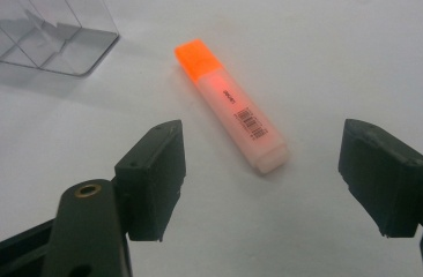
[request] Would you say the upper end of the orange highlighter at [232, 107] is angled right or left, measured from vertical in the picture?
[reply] Left
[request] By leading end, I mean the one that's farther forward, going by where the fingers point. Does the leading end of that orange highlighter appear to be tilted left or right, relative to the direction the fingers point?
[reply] Left
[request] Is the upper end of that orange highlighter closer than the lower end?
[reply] Nope
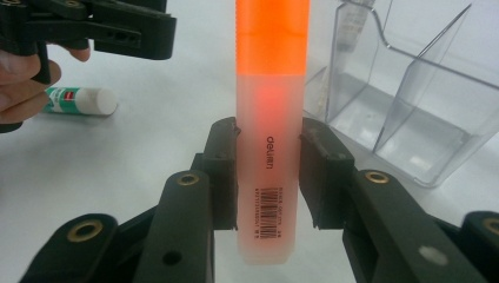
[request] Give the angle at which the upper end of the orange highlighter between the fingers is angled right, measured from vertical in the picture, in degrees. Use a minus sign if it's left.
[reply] 1
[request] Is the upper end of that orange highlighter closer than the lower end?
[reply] Yep
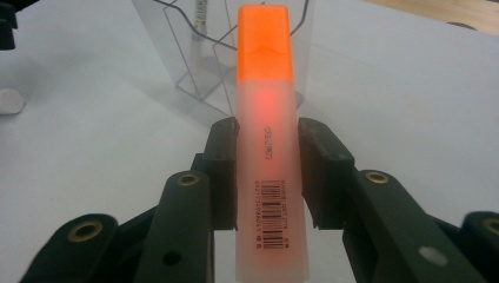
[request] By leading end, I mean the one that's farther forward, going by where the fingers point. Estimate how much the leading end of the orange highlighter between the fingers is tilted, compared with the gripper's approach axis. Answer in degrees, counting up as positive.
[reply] 56
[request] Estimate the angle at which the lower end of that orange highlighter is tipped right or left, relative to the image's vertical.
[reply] Right by 2°
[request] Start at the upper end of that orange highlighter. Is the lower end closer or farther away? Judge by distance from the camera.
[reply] Closer
